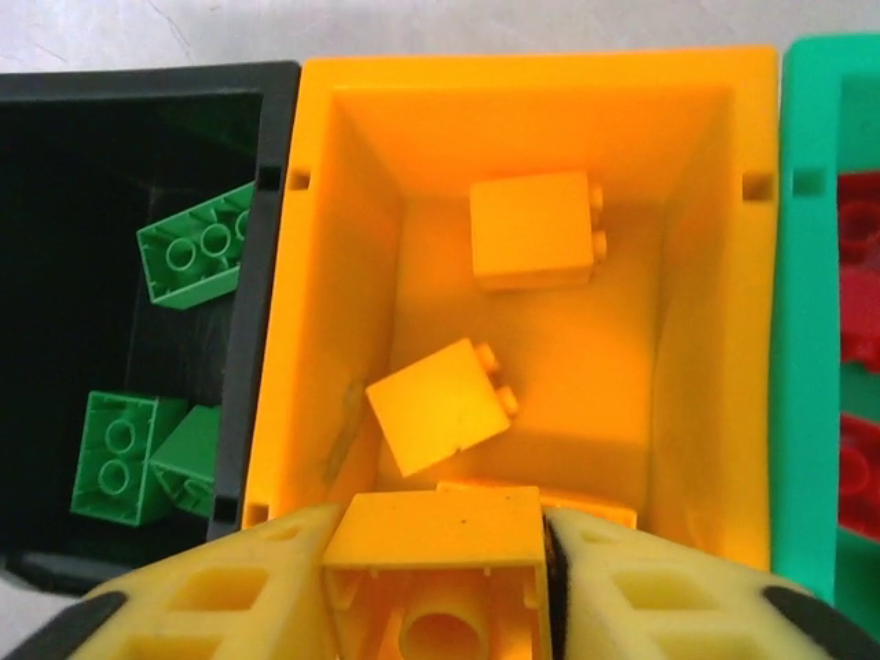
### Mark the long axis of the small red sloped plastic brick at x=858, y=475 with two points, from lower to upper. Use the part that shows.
x=854, y=535 and x=862, y=416

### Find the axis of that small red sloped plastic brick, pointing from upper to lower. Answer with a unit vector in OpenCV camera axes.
[-0.05, 1.00, 0.01]

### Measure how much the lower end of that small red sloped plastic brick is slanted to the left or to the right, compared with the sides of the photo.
4° to the left

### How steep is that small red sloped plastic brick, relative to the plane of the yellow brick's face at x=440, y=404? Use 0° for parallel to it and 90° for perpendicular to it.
6°

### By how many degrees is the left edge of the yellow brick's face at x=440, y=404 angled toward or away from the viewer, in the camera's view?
10° away from the viewer

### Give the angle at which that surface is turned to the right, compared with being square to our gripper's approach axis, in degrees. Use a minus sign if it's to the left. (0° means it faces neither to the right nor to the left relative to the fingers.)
-12

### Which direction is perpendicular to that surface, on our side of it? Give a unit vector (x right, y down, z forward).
[-0.18, -0.11, -0.98]

